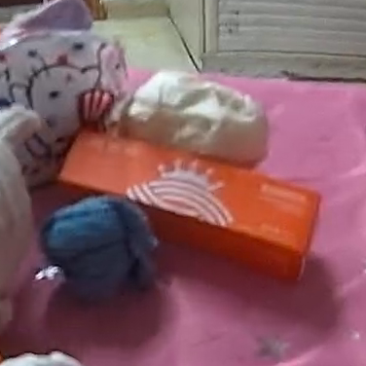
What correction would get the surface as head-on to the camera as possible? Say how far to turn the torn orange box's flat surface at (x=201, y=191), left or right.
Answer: Turn it 2 degrees right.
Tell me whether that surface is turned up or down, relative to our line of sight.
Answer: Up.
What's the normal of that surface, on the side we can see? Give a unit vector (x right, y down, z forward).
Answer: x=-0.06, y=-0.59, z=-0.81
